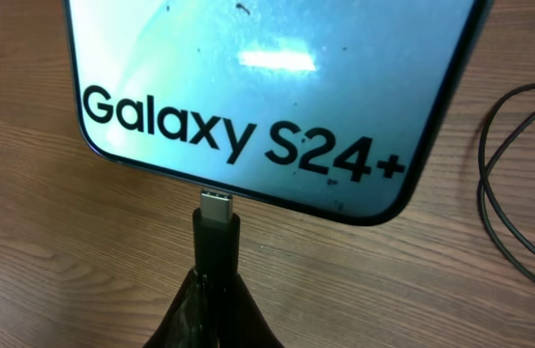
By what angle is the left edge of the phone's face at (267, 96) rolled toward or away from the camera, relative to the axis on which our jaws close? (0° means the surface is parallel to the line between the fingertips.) away from the camera by 17 deg
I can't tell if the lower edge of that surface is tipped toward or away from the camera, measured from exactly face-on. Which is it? away from the camera
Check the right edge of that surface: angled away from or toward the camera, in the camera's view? toward the camera
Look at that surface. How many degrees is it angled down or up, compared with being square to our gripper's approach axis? 0 deg
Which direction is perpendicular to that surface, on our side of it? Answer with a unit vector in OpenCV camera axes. [-0.17, 0.41, -0.90]
